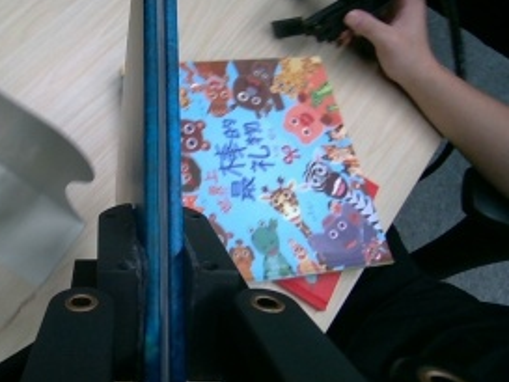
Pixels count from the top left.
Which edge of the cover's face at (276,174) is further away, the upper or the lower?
upper
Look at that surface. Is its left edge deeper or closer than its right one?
closer
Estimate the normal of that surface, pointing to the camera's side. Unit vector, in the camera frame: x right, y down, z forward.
[0.40, -0.36, -0.84]
